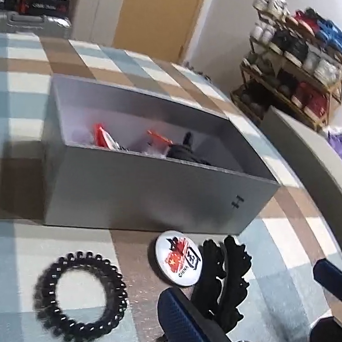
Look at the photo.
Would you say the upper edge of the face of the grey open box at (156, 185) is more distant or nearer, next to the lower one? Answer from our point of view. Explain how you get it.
Normal (right, down, forward): [0.35, 0.66, -0.66]
Result: nearer
